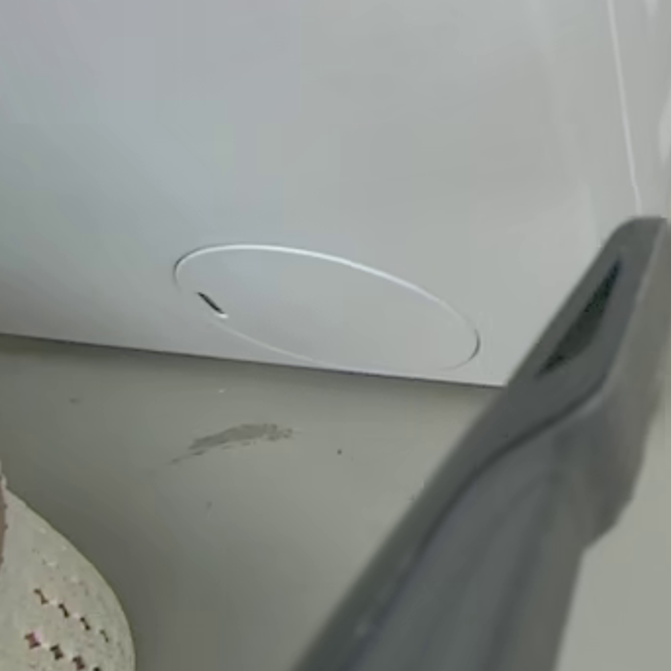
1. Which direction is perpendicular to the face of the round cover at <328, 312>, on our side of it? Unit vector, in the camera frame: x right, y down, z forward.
x=-0.29, y=0.88, z=-0.38
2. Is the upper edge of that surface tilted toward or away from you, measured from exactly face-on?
Toward.
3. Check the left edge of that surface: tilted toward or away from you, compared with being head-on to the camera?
Away.
